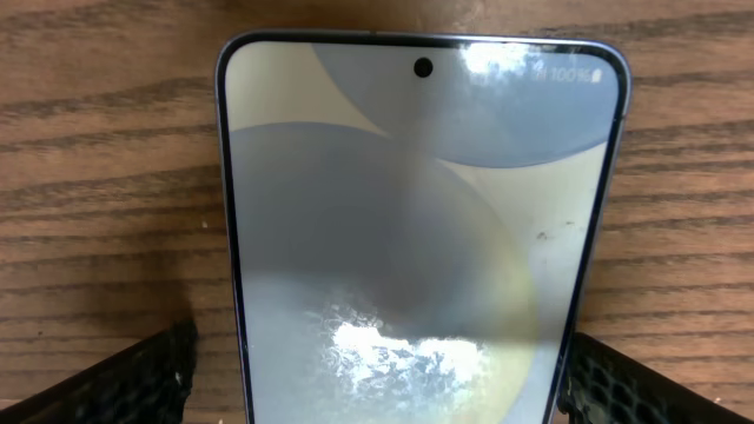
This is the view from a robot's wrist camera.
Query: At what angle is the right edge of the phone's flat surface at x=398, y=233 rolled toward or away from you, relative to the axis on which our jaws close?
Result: toward by 1 degree
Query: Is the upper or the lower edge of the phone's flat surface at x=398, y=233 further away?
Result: lower
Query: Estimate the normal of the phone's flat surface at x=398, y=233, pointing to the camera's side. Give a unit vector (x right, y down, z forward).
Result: x=-0.02, y=0.33, z=-0.94
